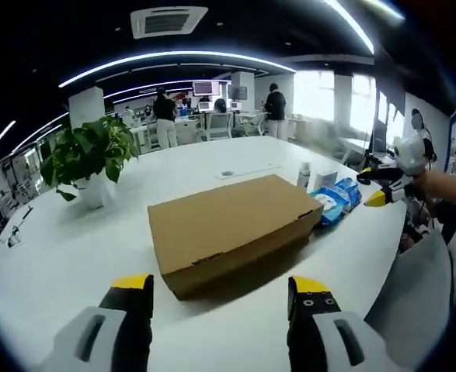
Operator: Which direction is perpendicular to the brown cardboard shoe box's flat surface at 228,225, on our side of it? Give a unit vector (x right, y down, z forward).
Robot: (-0.02, -0.88, -0.47)
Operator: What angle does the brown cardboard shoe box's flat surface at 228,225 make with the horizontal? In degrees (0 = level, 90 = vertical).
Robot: 1 degree
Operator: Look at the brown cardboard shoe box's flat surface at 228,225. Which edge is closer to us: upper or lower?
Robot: The lower edge
